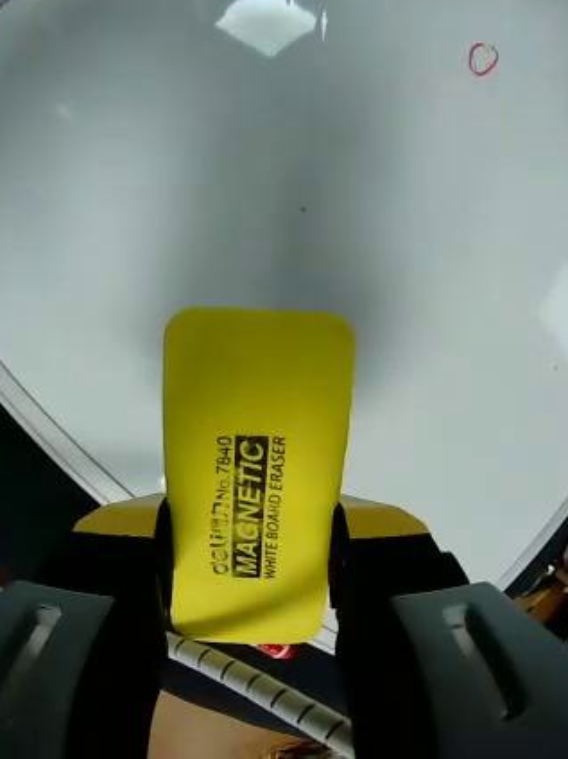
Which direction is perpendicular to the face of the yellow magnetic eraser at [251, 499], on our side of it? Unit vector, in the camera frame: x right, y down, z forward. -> x=0.11, y=0.11, z=-0.99
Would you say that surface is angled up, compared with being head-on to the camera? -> No
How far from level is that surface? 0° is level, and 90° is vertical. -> 2°
